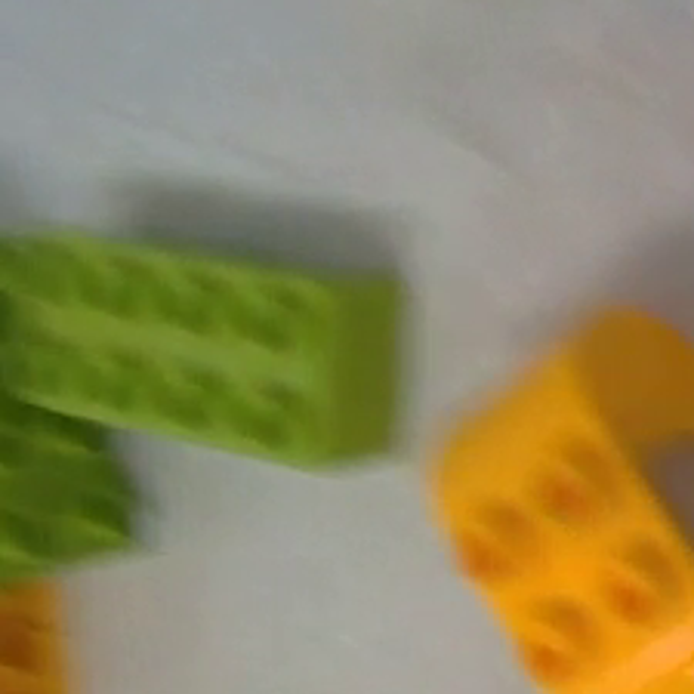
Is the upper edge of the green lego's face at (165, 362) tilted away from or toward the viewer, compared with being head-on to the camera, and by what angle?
Toward by 9 degrees
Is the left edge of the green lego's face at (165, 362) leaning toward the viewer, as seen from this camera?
No
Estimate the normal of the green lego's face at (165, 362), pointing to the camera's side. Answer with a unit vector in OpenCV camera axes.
[-0.67, 0.09, -0.74]
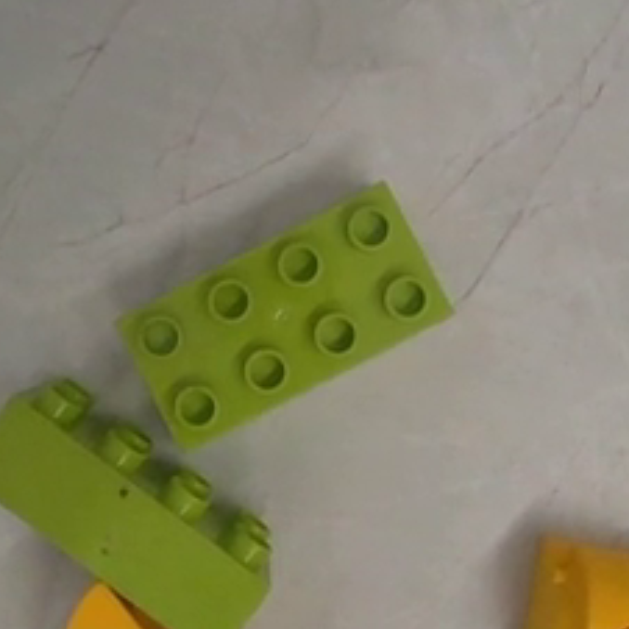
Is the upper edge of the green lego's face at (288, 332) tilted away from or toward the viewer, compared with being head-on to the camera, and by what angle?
Toward by 2 degrees
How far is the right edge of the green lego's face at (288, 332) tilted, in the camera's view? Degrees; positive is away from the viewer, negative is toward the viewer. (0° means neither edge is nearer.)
1
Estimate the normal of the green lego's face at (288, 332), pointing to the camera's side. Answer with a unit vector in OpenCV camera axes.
[0.03, 0.01, -1.00]
